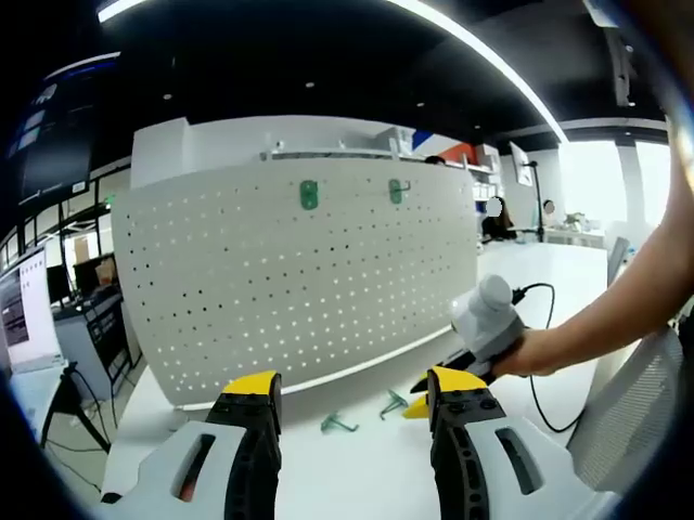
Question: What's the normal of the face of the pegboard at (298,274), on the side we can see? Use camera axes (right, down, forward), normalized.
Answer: [0.41, 0.11, -0.91]

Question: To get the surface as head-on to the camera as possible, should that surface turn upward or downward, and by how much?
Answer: Turn it up by 10°.

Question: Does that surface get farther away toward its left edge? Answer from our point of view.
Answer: No.

